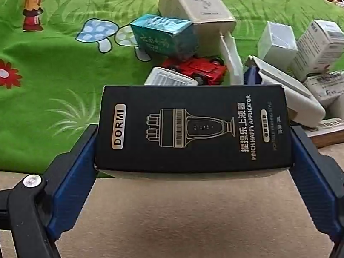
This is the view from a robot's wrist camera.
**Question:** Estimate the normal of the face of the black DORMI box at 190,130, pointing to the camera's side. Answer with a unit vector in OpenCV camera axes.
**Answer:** (-0.06, -0.31, -0.95)

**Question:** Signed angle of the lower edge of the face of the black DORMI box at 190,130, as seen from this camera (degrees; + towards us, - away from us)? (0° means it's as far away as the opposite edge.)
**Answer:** 18

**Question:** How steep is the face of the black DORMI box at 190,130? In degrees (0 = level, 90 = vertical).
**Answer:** 15 degrees

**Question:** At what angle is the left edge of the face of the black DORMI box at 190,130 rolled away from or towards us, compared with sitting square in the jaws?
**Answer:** 0 degrees

